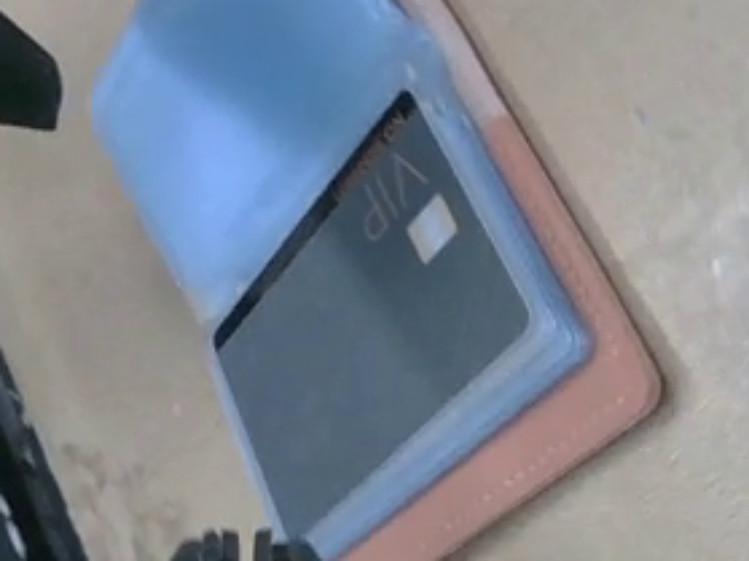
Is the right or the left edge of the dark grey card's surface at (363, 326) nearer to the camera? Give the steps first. Normal (right, down, forward): [-0.76, 0.02, -0.65]
Result: the right edge
